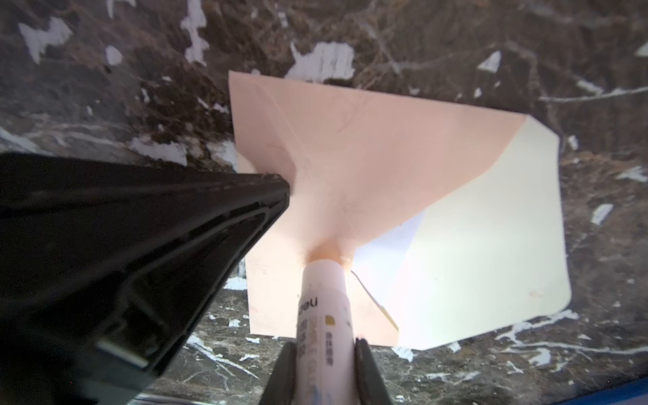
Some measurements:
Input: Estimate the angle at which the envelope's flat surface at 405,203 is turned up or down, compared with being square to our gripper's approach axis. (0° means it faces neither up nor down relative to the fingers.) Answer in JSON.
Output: {"direction": "down", "degrees": 5}
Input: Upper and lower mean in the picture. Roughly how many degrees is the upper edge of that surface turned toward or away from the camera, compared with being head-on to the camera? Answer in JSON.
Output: {"direction": "toward", "degrees": 34}
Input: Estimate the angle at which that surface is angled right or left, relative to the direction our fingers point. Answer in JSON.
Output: {"direction": "left", "degrees": 3}
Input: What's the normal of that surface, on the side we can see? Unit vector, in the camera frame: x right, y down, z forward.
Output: (-0.03, 0.53, -0.85)
